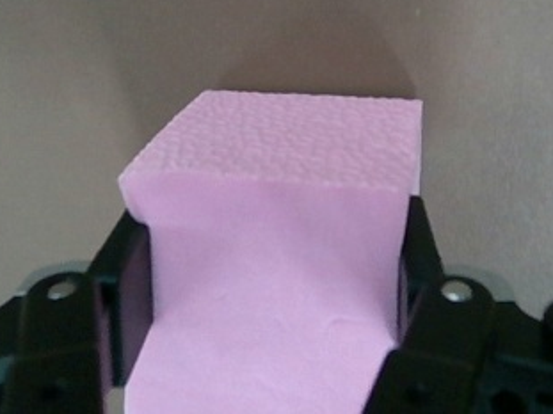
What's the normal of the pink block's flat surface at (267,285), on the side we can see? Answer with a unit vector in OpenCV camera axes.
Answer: [-0.18, 0.43, -0.88]
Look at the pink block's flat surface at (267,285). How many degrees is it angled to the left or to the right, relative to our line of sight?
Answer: 13° left.
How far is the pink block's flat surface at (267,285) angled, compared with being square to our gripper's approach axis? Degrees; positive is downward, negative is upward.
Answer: 3
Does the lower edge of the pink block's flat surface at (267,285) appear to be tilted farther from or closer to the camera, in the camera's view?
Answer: Farther.
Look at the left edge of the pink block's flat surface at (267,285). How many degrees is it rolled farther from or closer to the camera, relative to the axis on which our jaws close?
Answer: 7° farther.
